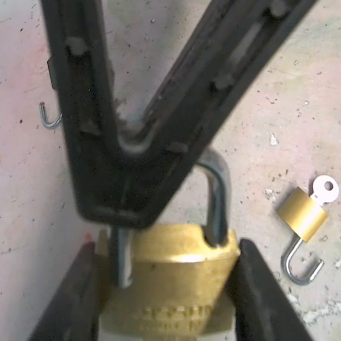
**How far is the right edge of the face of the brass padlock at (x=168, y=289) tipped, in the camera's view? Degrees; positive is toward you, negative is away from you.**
1

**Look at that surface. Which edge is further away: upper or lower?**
the lower edge

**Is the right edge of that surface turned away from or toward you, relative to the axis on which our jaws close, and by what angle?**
toward me by 2°

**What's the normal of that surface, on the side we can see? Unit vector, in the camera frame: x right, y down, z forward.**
x=-0.01, y=0.36, z=-0.93

